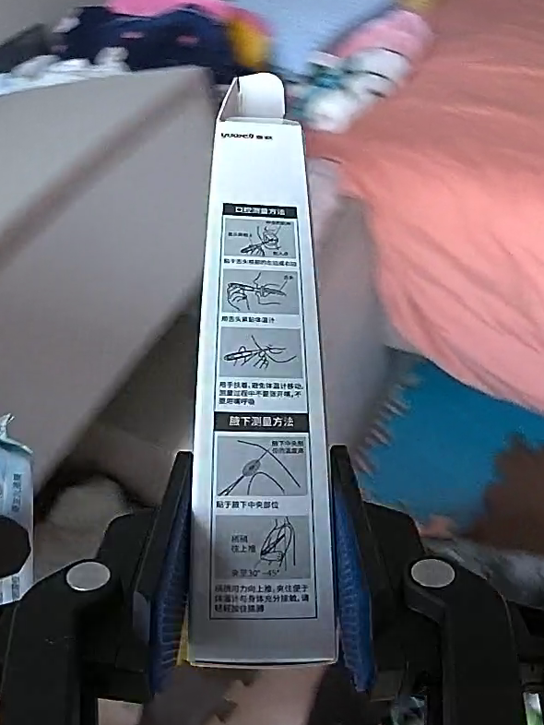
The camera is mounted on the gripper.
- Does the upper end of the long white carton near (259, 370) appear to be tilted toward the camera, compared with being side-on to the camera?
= No
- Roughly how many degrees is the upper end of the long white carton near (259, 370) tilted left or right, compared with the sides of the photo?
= 0 degrees
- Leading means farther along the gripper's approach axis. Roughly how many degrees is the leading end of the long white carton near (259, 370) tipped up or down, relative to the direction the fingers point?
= 44 degrees up
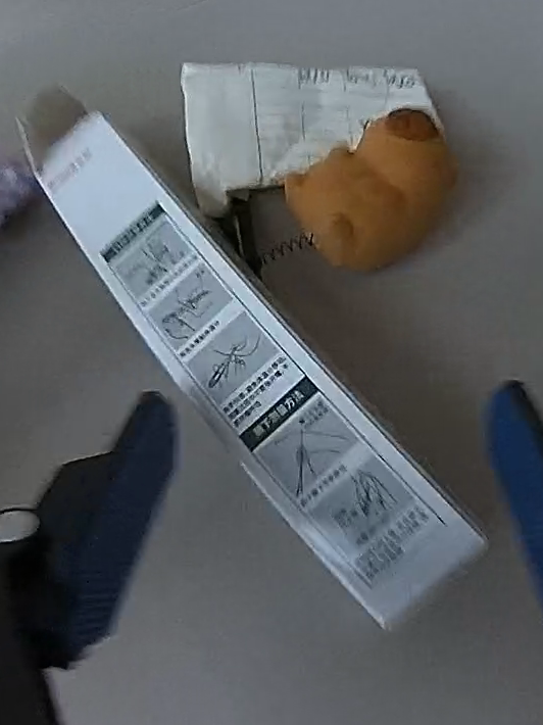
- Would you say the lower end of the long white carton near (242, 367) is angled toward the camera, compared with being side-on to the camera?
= Yes
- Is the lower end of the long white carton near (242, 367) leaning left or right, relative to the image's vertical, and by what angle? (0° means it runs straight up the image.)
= 39 degrees right
